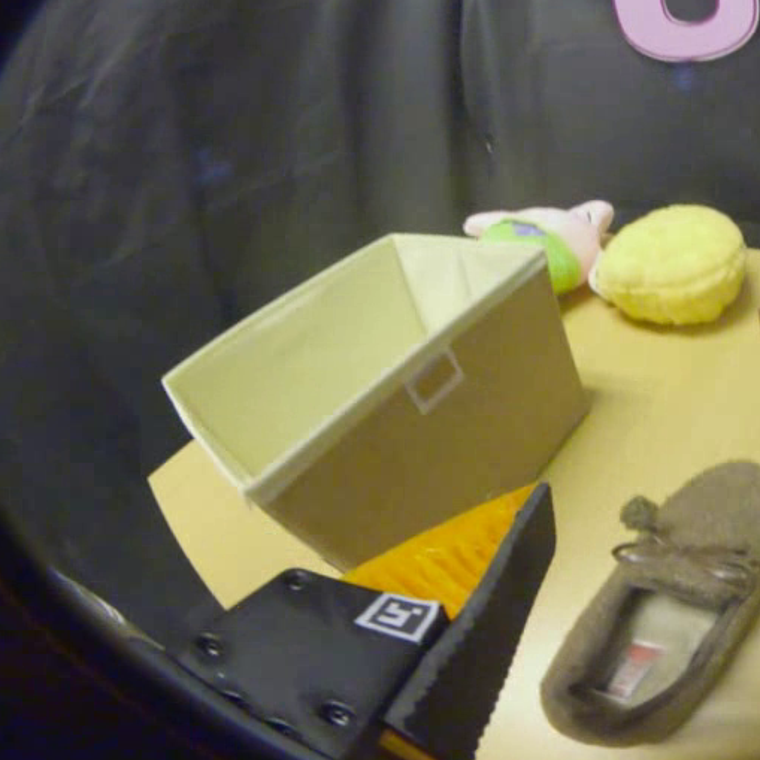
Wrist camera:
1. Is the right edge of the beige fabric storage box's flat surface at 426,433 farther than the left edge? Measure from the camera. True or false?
True.
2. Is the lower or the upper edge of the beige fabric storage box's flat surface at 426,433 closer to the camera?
The upper edge.
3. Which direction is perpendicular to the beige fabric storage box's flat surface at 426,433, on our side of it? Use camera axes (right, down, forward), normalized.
x=0.58, y=0.25, z=-0.78
